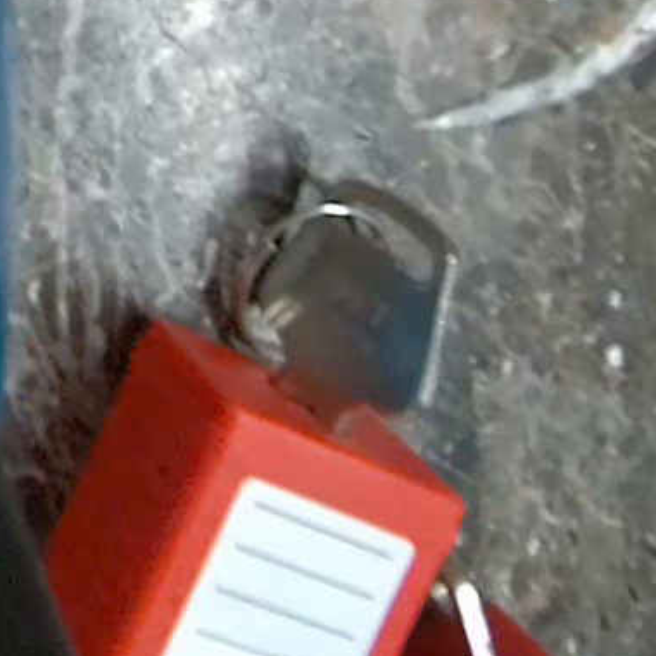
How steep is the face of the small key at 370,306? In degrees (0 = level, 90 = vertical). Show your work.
Normal (right, down, forward): [-0.11, -0.20, -0.97]
Up: [0.57, 0.42, -0.71]
Result: 57°
